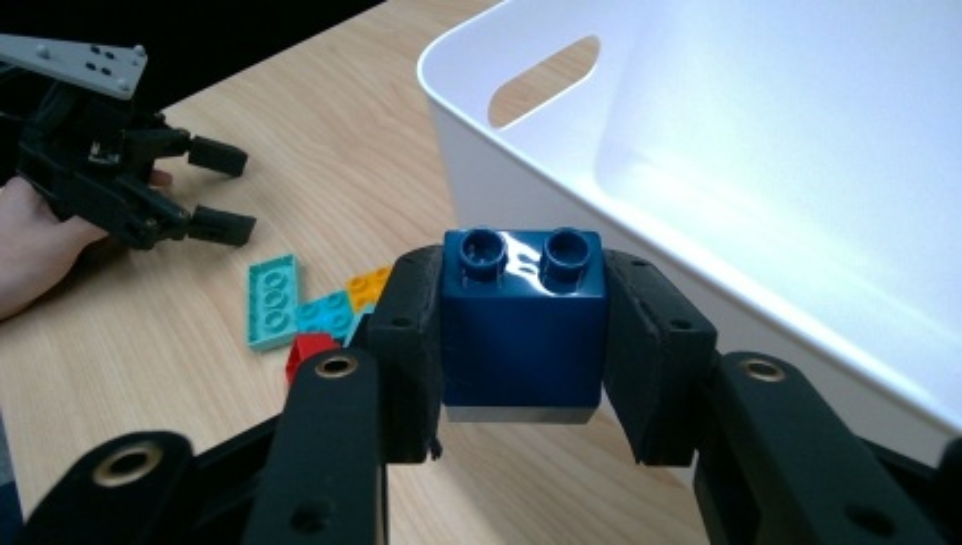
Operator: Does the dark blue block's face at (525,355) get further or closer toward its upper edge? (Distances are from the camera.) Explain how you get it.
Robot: Normal (right, down, forward): [-0.06, 0.34, -0.94]
Result: closer
